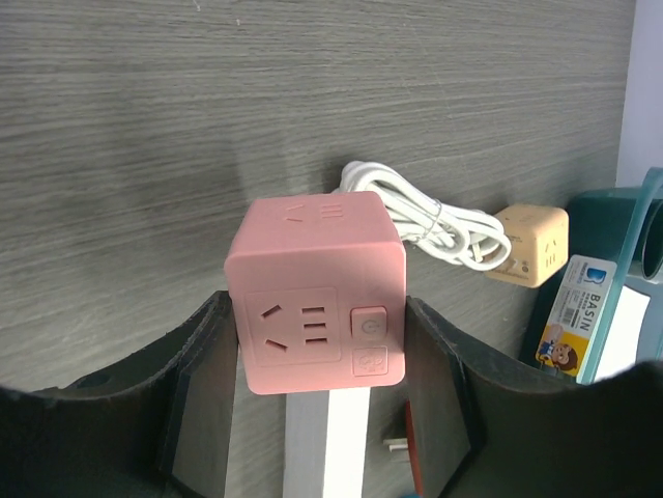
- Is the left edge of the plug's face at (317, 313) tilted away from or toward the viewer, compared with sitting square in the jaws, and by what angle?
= 0°.
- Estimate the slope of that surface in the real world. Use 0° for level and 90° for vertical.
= 38°.
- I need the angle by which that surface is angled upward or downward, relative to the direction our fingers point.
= Up by 29°.
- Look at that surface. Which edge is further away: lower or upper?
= Lower.
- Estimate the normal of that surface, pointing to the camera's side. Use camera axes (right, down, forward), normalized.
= [0.02, 0.36, -0.93]
